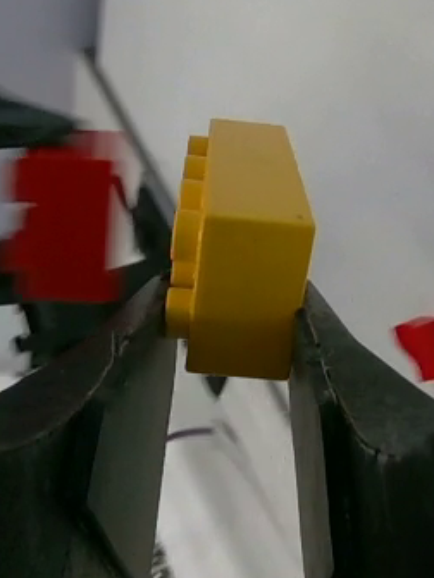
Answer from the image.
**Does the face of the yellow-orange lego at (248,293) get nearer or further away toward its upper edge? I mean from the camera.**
nearer

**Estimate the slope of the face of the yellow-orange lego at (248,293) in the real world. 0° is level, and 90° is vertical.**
60 deg

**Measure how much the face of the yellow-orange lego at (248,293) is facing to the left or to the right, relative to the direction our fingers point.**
1 deg right

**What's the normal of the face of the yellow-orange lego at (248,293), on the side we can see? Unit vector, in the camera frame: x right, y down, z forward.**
[-0.05, 0.45, -0.89]

